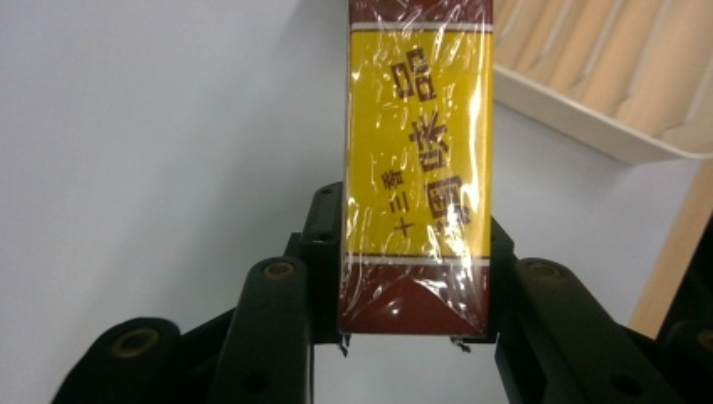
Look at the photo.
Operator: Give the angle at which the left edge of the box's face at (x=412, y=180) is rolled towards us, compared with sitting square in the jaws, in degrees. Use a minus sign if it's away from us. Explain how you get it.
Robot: Normal (right, down, forward): (-0.04, 0.03, -1.00)
Line between the fingertips: (1.00, 0.00, 0.00)
Result: -2
